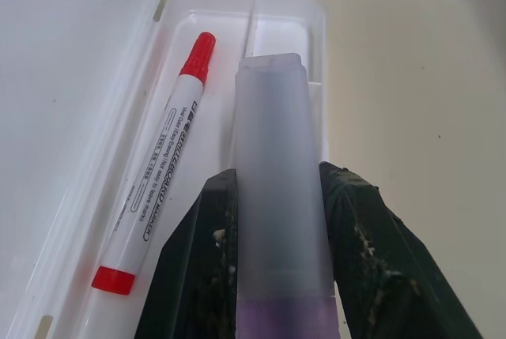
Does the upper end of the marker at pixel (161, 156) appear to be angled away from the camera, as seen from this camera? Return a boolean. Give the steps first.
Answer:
Ends: upper (208, 32); lower (111, 291)
Axis, lower to upper (right, down, forward): [0.21, -0.91, 0.37]
Result: true
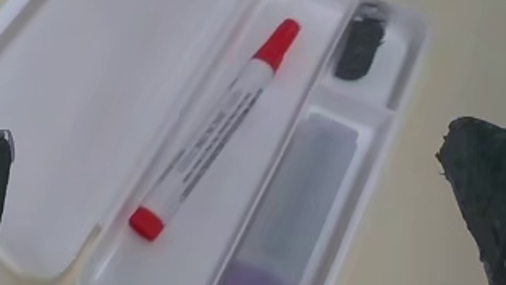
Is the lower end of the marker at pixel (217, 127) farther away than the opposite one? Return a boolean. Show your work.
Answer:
Ends: lower (138, 234); upper (296, 21)
Axis, upper to lower (right, down, forward): [-0.52, 0.74, -0.43]
Result: false
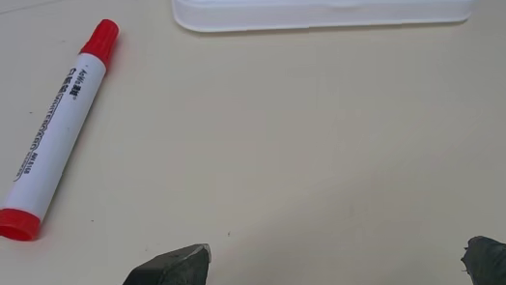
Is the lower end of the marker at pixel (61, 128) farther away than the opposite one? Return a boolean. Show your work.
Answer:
Ends: lower (11, 238); upper (112, 21)
Axis, upper to lower (right, down, forward): [-0.09, 0.74, -0.67]
Result: false
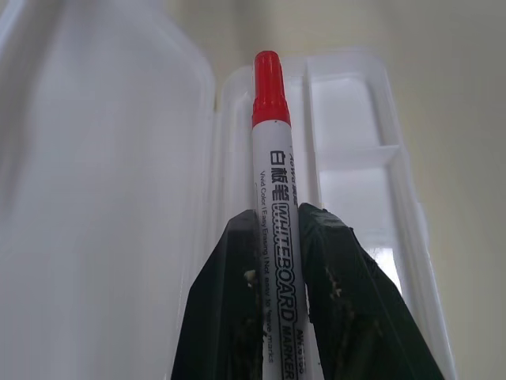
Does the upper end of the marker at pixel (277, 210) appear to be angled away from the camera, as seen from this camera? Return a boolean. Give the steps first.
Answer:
Ends: upper (264, 51); lower (290, 379)
Axis, lower to upper (right, down, forward): [-0.04, -0.91, 0.41]
Result: true
